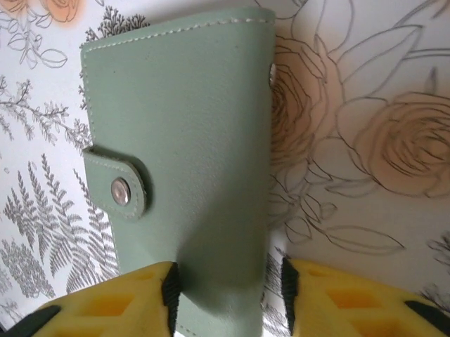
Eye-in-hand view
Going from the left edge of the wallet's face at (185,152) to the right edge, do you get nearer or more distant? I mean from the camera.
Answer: nearer
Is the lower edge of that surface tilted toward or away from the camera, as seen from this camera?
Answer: away
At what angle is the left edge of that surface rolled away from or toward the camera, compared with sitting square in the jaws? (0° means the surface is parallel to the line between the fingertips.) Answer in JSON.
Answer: {"direction": "away", "degrees": 32}
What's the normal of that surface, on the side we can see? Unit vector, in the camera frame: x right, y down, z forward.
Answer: (-0.54, 0.23, -0.81)
